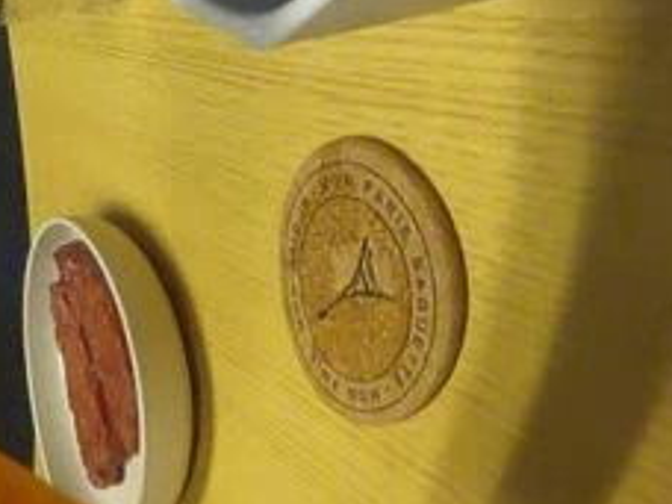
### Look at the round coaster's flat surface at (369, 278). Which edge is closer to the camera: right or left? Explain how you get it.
Normal (right, down, forward): (-0.81, 0.19, -0.56)
Result: the right edge

